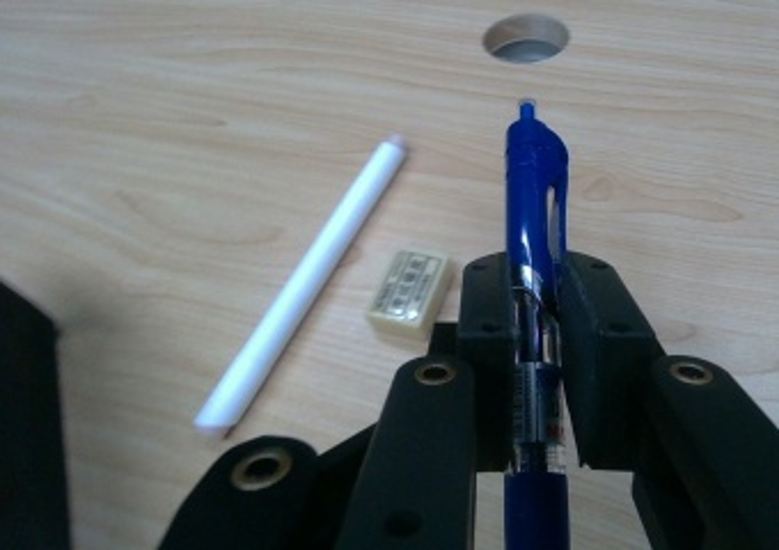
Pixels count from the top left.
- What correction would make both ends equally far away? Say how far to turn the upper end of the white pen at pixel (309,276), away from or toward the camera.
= Turn it 22° toward the camera
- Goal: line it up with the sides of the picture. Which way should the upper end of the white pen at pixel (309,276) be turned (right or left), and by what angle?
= Turn it 34° left
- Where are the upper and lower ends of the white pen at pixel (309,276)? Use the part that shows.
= (401,138) and (206,432)
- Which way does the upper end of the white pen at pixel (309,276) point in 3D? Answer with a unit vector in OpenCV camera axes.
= [0.44, -0.79, 0.41]
